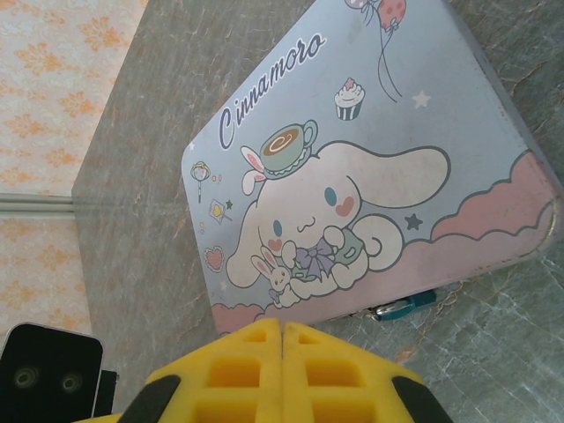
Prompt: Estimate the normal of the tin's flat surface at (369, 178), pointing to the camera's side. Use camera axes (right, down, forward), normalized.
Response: [-0.71, 0.00, -0.70]

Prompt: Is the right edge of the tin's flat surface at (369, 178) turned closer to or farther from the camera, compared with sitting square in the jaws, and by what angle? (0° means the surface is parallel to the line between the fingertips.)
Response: 45 degrees closer

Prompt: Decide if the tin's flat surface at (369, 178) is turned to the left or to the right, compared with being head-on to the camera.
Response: left

